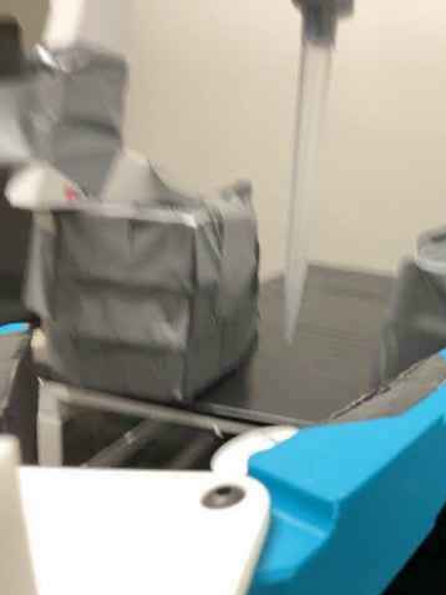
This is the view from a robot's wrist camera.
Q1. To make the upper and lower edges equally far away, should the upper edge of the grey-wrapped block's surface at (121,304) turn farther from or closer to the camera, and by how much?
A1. Turn it farther from the camera by 11°.

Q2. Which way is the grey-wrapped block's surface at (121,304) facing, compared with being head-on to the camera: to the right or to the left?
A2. To the left.

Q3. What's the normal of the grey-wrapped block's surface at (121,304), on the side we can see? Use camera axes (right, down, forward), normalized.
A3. [-0.45, 0.15, -0.88]

